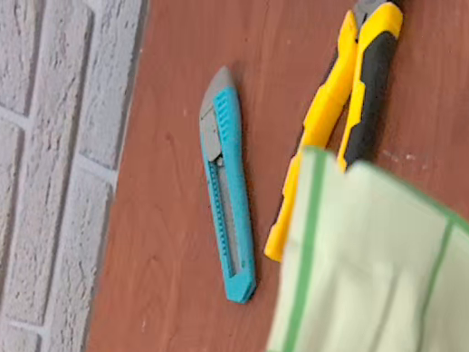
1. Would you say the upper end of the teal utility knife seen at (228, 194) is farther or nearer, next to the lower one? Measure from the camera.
Farther.
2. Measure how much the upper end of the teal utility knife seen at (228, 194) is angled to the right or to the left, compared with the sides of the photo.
7 deg to the left.
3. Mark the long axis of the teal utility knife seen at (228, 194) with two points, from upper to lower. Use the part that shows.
(212, 69) and (242, 302)
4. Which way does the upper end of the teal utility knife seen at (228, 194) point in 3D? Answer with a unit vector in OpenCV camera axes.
[-0.12, -0.77, 0.62]
